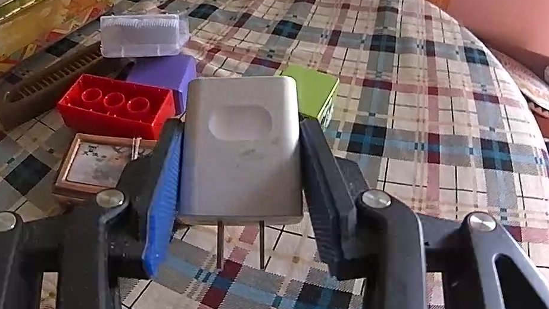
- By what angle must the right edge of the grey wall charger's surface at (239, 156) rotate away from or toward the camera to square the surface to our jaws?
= Turn it 3 degrees away from the camera.
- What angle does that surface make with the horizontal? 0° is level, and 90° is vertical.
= 24 degrees.
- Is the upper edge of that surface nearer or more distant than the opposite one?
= More distant.
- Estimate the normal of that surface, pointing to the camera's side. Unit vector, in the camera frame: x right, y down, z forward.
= (0.05, -0.29, -0.96)
